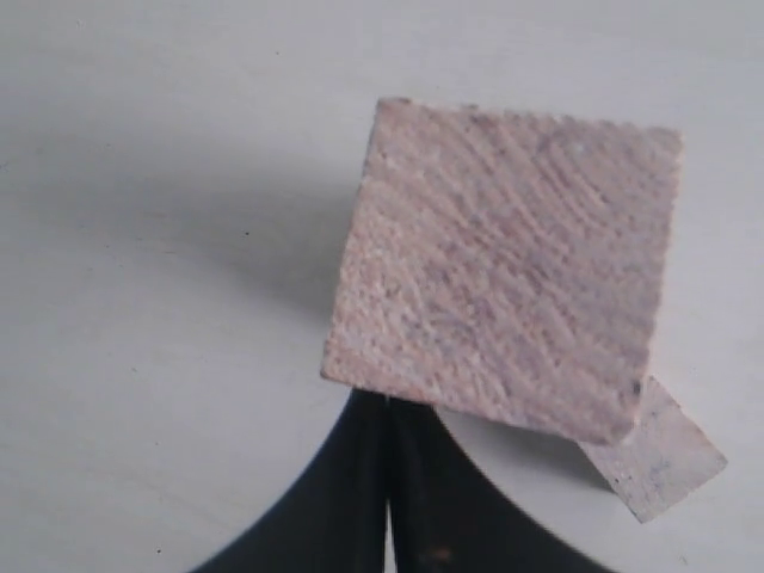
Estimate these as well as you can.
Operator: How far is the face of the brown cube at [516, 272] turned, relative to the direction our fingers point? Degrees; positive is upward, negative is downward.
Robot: 24
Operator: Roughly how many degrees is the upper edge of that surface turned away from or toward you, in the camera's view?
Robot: 3 deg away.
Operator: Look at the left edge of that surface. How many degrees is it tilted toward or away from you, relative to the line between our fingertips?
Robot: 14 deg away.
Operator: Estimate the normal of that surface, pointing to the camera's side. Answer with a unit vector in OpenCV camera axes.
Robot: (-0.22, -0.03, -0.98)
